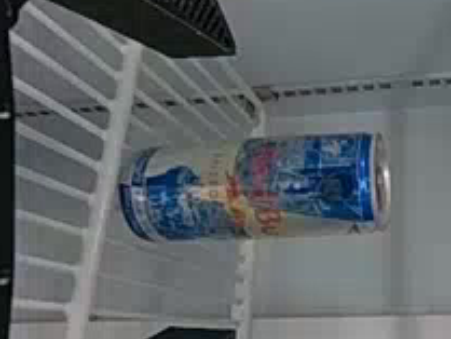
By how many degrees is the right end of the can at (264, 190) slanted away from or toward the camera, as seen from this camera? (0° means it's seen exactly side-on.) 23 degrees toward
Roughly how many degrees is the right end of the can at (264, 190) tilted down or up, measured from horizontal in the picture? 5 degrees up
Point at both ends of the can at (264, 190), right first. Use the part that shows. (389, 178) and (119, 203)
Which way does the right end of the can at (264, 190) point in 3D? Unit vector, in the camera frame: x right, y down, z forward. [0.90, -0.10, -0.43]
